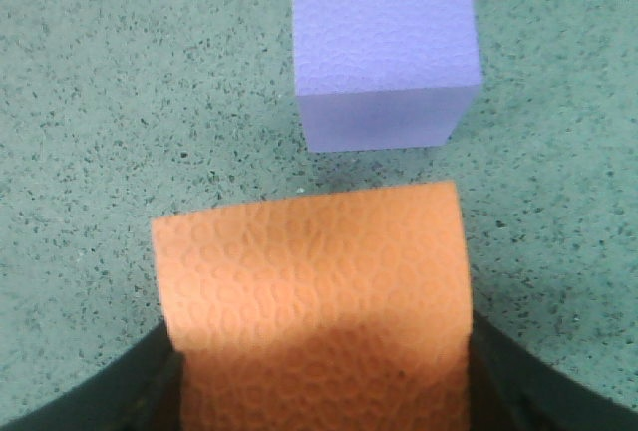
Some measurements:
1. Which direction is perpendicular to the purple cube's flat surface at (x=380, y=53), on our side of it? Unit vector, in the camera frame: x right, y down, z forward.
[-0.05, -0.21, -0.98]
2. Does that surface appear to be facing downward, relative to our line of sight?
No.
